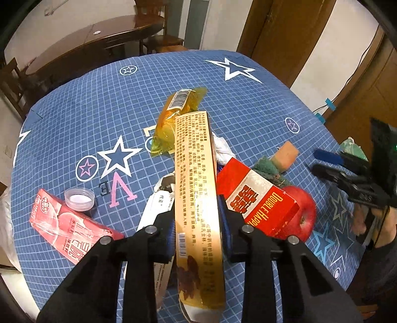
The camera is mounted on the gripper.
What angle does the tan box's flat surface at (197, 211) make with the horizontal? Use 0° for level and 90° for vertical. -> 22°
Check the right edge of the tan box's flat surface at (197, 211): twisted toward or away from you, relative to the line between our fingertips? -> Toward
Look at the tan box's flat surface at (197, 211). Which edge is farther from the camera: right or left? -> Left
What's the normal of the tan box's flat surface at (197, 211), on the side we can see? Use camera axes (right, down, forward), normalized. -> (-0.23, -0.44, -0.87)
